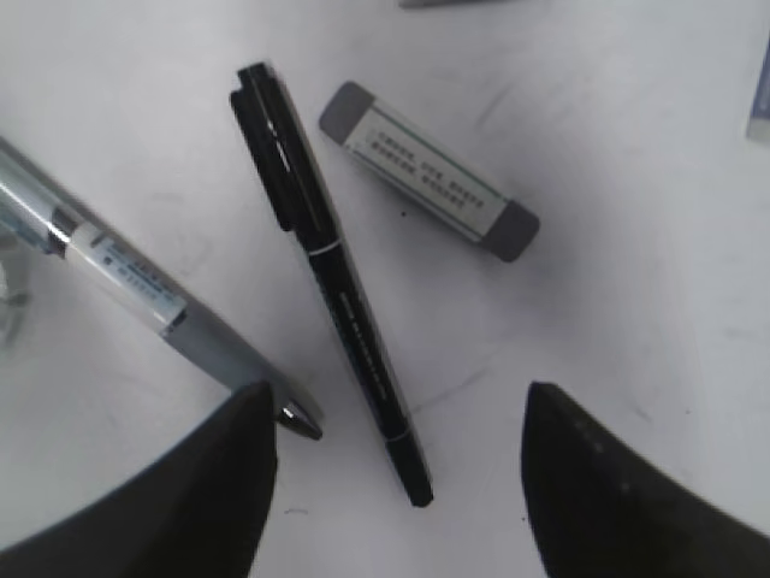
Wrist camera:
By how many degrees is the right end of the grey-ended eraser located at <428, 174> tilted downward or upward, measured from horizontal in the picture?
downward by 36 degrees

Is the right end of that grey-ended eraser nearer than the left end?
no

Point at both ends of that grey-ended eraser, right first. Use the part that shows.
<527, 245> and <328, 102>

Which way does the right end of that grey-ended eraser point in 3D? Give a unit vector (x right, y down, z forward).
x=0.82, y=0.54, z=0.19

